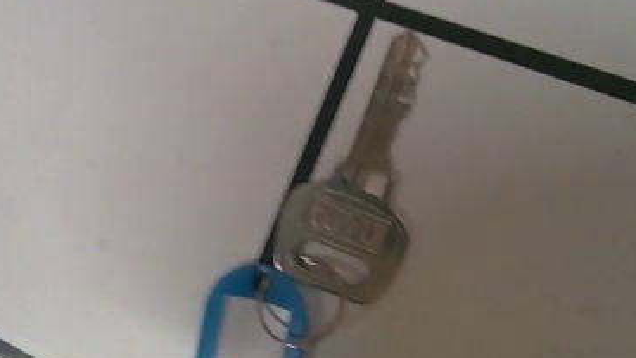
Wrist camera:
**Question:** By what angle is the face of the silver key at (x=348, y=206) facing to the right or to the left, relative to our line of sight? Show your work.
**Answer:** Normal (right, down, forward): (-0.13, -0.05, -0.99)
Result: To the left by 5 degrees

